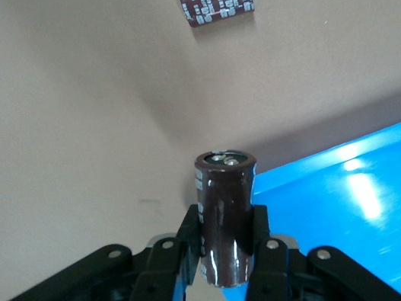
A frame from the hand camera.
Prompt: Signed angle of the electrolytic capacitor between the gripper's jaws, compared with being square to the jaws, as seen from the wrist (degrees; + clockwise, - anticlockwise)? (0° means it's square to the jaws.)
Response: -1

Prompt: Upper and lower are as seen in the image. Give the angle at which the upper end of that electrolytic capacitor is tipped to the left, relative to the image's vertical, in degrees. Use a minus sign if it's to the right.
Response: 2

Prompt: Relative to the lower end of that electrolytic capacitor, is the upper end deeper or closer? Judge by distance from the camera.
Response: closer

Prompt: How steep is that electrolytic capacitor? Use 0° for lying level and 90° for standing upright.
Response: 8°

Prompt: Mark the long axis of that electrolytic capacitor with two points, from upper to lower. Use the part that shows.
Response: (222, 150) and (228, 287)

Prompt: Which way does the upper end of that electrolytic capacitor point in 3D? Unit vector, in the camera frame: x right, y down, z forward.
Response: (-0.06, -0.97, -0.23)

